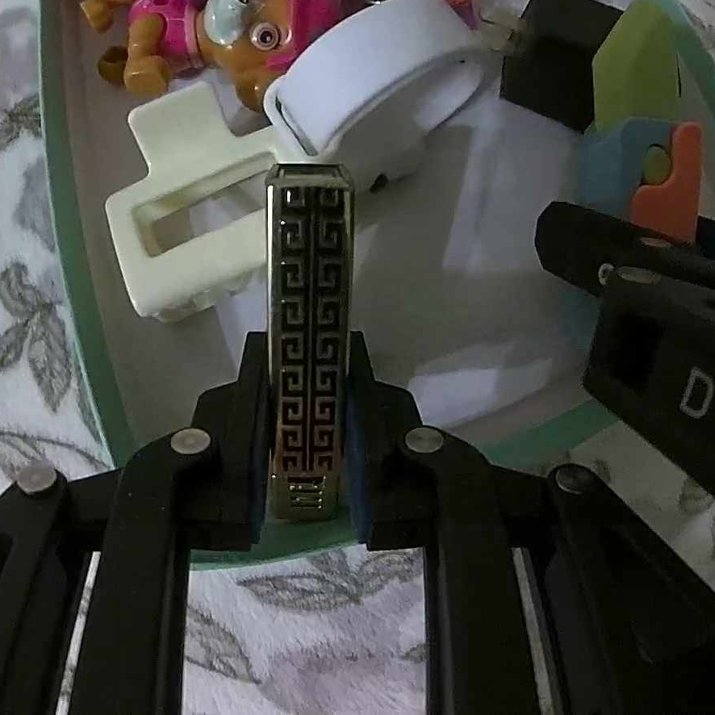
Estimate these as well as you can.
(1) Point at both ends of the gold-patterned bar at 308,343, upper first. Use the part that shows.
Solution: 308,165 and 306,520
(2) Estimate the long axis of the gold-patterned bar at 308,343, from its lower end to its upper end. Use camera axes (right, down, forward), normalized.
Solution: x=0.03, y=-0.92, z=-0.40
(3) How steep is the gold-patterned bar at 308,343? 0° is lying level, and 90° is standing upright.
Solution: 24°
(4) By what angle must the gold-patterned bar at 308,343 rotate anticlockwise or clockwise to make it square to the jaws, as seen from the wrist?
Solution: 0°
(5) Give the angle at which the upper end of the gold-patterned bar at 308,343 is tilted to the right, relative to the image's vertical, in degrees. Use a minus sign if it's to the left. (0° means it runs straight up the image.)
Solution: 0
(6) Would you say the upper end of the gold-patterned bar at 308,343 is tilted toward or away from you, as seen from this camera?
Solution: toward me
